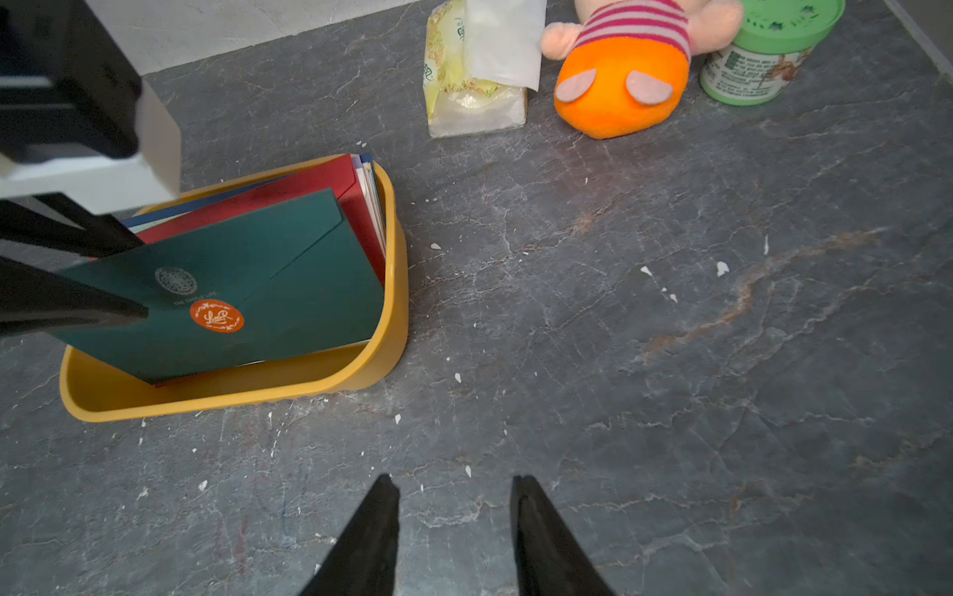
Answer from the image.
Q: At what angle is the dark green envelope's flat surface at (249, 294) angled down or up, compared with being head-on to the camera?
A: 46 deg down
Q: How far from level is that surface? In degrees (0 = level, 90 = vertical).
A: 69 deg
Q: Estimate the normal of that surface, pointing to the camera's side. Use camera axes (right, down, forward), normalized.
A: [0.17, 0.70, -0.70]
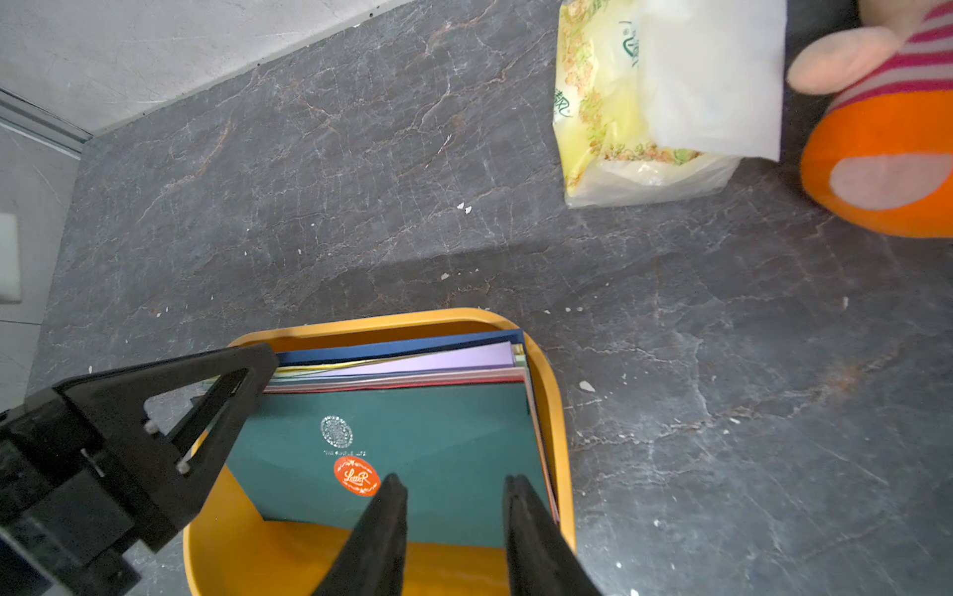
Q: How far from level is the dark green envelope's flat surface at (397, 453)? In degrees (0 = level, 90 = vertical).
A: 34 deg
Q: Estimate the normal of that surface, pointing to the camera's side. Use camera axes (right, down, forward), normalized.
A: [-0.20, 0.40, -0.90]
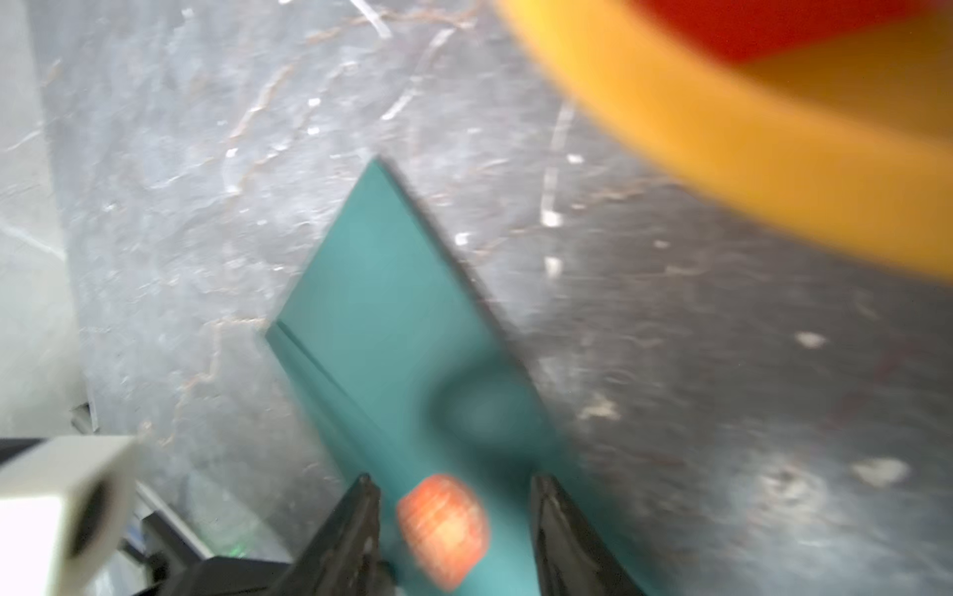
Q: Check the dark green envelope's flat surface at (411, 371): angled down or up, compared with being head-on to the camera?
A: down
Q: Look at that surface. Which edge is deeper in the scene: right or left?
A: left
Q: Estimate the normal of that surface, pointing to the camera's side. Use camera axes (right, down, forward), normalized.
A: [-0.44, 0.15, -0.88]
